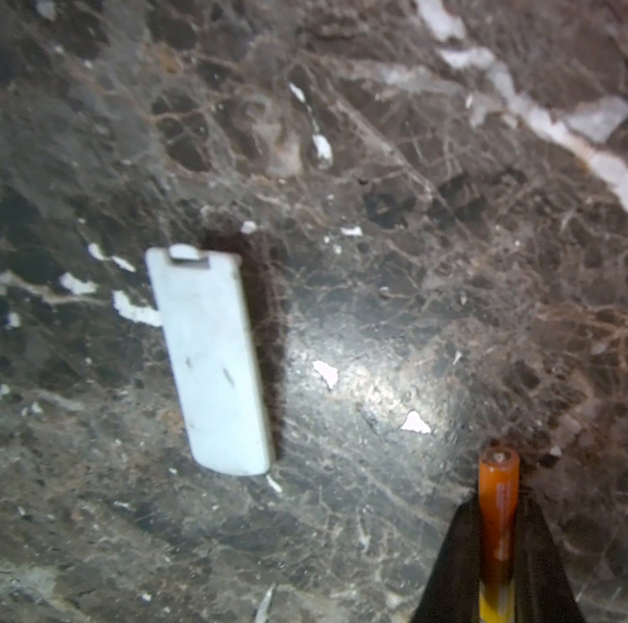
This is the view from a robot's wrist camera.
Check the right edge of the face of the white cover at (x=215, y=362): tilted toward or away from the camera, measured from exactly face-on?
toward

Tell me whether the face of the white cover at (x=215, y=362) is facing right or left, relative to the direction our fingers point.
left

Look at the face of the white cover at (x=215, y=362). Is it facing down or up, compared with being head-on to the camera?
down

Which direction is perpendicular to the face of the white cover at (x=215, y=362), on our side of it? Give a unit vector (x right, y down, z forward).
[-0.55, 0.27, -0.79]

